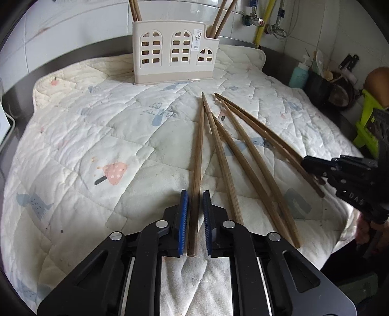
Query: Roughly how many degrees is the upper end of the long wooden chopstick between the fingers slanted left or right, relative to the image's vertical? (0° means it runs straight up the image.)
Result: right by 4 degrees
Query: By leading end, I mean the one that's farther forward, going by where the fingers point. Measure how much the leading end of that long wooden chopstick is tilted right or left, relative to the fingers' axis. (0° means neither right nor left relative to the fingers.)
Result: right by 5 degrees
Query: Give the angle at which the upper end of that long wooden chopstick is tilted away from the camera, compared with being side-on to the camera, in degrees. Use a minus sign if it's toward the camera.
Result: 43
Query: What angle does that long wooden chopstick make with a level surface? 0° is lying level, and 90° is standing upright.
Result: 1 degree
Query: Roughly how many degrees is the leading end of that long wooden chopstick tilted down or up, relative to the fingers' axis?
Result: up by 34 degrees
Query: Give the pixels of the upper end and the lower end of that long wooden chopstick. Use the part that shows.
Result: (202, 104) and (190, 256)
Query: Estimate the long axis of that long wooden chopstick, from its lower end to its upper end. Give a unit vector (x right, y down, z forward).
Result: (0.08, -0.76, 0.65)
